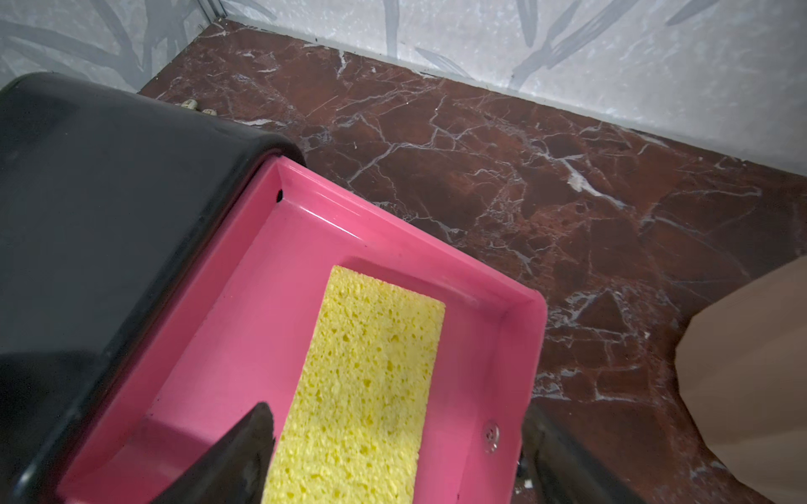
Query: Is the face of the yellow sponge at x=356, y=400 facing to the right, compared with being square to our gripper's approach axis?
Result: yes
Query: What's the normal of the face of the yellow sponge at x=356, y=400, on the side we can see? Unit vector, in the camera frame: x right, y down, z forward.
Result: x=0.26, y=-0.30, z=-0.92
